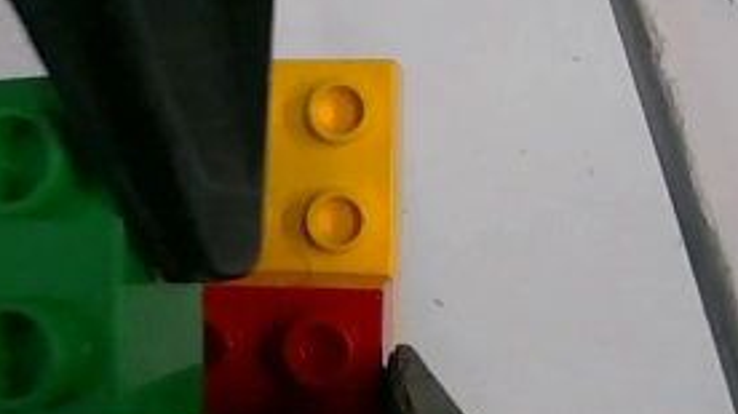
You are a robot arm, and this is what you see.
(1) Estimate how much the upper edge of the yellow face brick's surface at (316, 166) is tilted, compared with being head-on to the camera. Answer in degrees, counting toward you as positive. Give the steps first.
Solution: Normal (right, down, forward): x=-0.05, y=-0.03, z=-1.00
Result: -4
